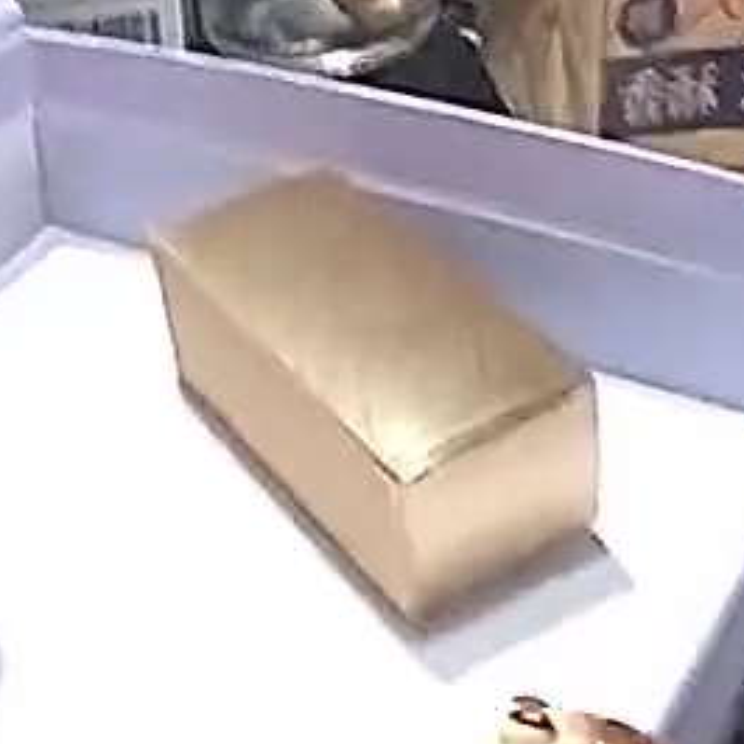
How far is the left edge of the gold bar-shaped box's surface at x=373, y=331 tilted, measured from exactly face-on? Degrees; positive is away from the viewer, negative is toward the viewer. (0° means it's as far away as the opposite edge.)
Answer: 10
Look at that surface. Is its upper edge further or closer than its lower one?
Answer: further
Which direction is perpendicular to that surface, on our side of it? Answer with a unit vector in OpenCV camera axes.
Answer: (-0.11, -0.78, -0.62)
